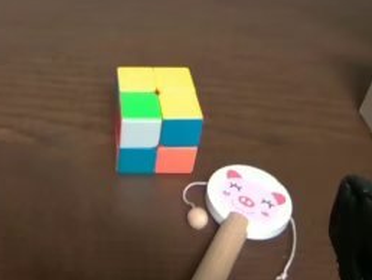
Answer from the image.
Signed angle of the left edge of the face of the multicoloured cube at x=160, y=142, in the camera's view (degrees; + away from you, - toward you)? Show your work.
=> Normal (right, down, forward): (0.12, 0.74, -0.67)
Result: -7
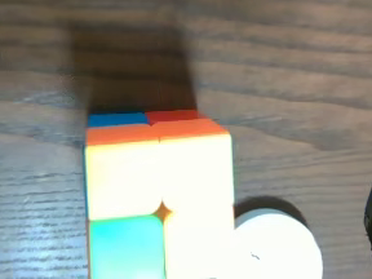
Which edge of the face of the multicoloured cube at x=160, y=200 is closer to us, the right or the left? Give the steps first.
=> Normal (right, down, forward): (0.20, 0.23, -0.95)
Result: left
